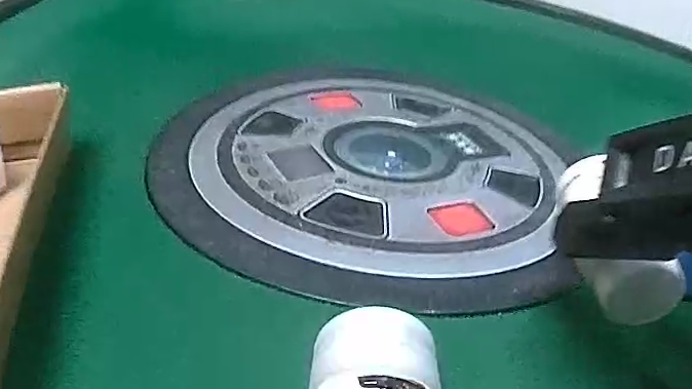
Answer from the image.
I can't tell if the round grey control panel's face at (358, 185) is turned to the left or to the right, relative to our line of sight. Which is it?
to the right

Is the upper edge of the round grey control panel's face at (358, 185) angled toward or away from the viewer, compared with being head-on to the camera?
away from the viewer

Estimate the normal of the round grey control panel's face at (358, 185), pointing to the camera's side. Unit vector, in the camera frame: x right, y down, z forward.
[0.09, -0.84, -0.53]

